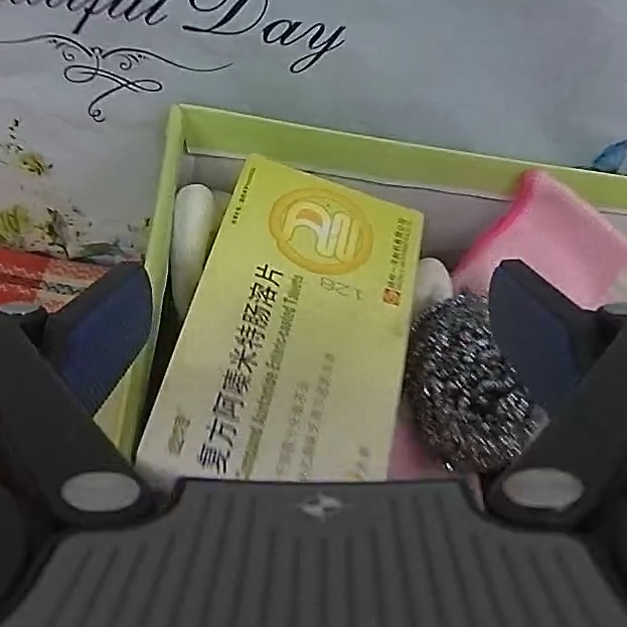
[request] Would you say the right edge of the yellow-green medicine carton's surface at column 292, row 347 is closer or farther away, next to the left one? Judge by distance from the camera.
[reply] farther away
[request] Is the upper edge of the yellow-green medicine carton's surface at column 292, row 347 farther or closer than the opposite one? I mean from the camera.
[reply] farther
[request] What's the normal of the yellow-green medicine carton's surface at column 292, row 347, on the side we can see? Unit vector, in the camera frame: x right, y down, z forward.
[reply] (0.28, -0.49, -0.82)
